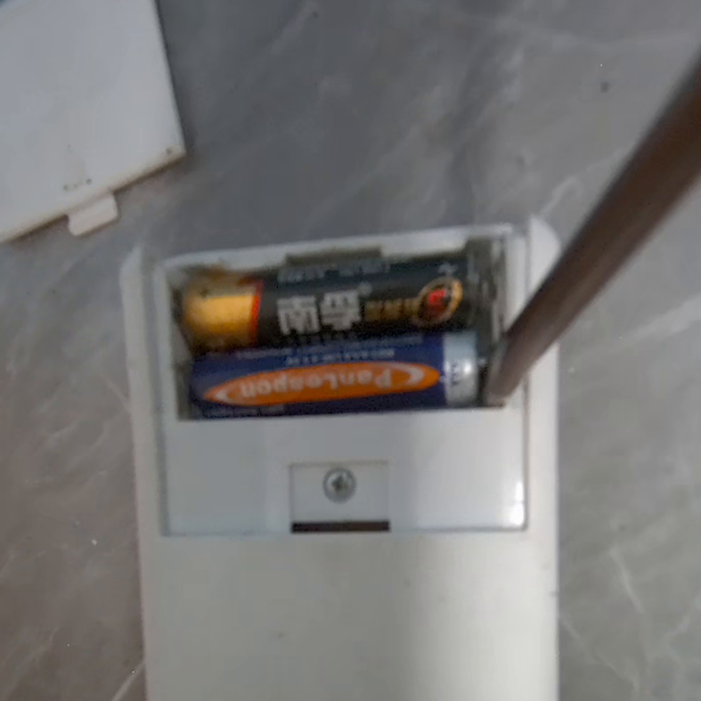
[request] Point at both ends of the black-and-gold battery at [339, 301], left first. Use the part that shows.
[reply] [177, 314] and [499, 287]
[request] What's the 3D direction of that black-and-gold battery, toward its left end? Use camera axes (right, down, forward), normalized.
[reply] (-0.99, 0.07, 0.16)
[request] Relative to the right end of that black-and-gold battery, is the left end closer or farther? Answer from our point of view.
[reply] Farther
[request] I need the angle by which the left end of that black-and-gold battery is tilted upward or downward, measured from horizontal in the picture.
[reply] Down by 5 degrees
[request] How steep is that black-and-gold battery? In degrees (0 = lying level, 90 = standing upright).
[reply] 14 degrees
